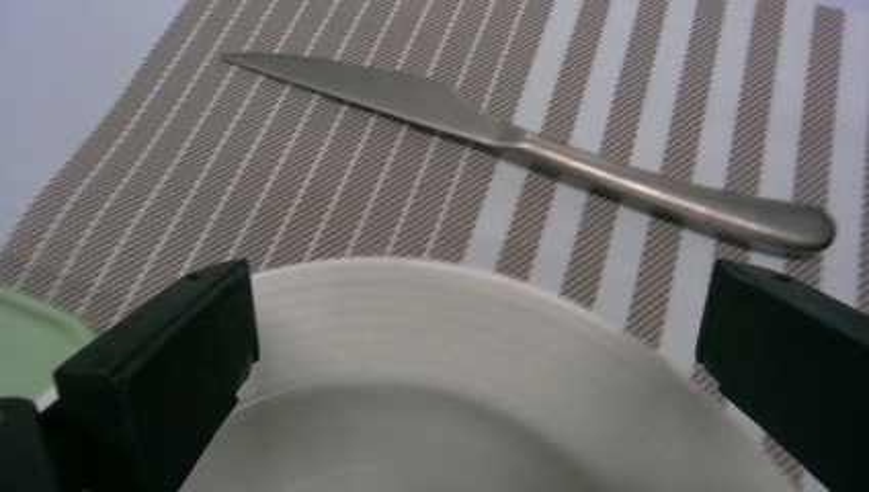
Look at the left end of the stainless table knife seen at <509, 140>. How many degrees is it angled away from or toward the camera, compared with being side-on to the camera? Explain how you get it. Ends: left <226, 40>; right <823, 253>
Axis, right to left (right, down, forward): (-0.91, -0.38, 0.17)
Result: 8 deg away
